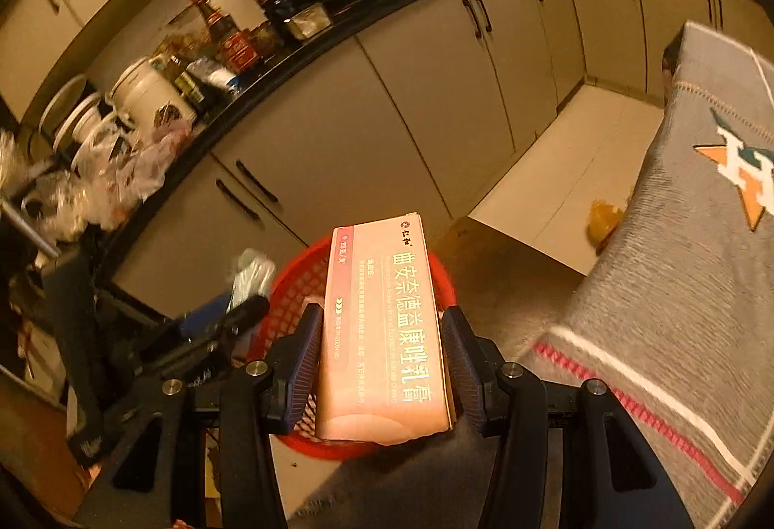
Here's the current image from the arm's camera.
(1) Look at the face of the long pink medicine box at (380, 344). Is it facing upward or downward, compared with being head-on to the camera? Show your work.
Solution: Normal (right, down, forward): x=-0.16, y=-0.60, z=-0.78
Result: up
